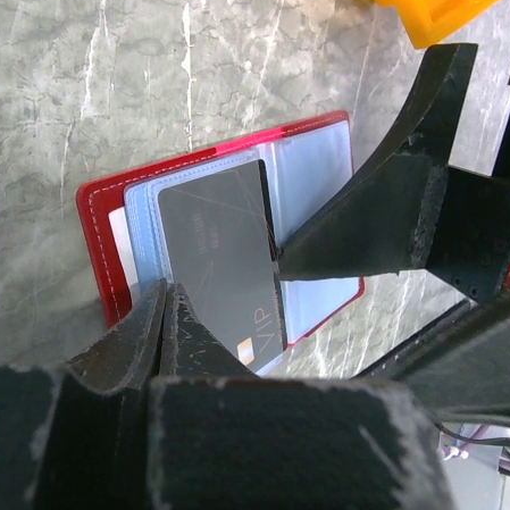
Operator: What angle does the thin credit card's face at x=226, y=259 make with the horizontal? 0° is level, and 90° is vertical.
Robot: 3 degrees
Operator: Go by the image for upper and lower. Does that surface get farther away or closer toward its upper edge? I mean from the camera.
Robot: closer
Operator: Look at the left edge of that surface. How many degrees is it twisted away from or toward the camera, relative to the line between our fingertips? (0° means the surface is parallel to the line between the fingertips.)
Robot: toward by 42 degrees
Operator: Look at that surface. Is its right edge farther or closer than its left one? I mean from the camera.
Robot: farther
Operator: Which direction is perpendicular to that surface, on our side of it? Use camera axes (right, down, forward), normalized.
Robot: x=0.77, y=0.09, z=-0.64
